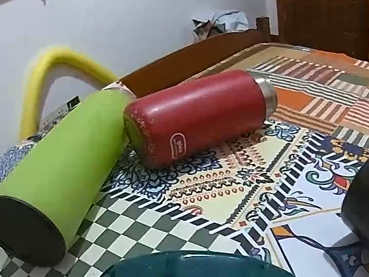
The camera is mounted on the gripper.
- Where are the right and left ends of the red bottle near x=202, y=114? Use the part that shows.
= x=275, y=90 and x=131, y=143
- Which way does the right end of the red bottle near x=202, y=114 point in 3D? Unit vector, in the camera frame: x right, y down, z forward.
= [0.87, -0.38, 0.32]
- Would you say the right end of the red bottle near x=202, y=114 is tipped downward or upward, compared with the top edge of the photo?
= Up.
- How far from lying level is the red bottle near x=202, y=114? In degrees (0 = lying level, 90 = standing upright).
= 2 degrees.
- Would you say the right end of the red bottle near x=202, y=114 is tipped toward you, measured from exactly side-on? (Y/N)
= N
